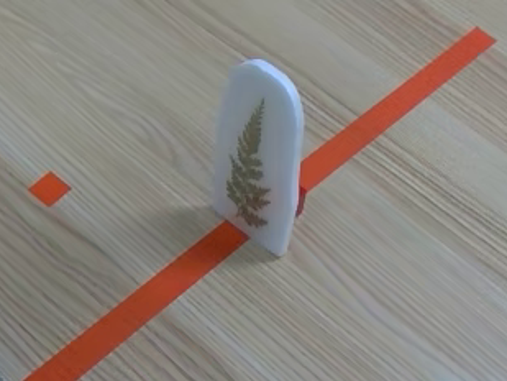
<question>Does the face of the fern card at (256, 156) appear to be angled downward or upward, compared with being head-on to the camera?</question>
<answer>downward</answer>
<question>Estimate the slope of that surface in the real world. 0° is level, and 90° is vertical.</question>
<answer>86°</answer>
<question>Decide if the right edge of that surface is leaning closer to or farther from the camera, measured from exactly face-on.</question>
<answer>closer to the camera</answer>
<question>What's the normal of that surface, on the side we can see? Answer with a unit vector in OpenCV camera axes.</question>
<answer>x=-0.63, y=0.52, z=-0.58</answer>
